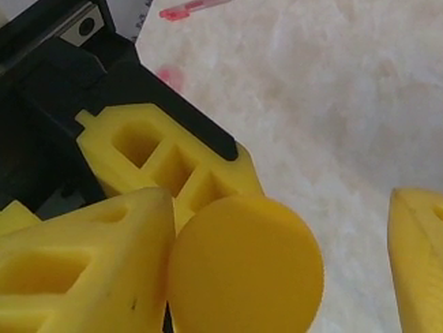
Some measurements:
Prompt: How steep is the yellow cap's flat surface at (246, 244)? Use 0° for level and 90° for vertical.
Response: 54°

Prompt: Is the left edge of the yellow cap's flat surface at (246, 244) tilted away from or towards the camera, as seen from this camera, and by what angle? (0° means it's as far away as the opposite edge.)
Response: Towards the camera by 3°

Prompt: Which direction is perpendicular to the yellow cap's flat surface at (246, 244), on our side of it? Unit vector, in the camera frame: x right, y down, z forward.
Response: (0.00, -0.25, -0.97)

